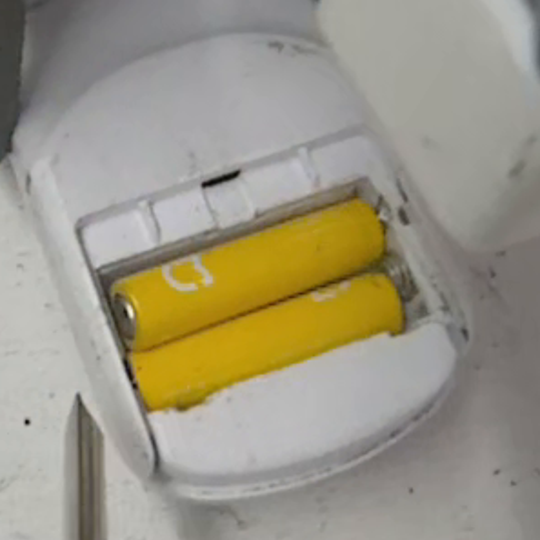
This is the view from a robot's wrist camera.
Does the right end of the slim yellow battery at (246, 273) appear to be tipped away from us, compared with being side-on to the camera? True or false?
True
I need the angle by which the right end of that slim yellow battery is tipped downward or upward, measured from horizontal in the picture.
Up by 20 degrees
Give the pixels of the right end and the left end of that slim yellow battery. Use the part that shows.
(383, 223) and (115, 321)
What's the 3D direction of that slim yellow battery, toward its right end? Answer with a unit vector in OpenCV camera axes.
(0.91, -0.32, 0.26)
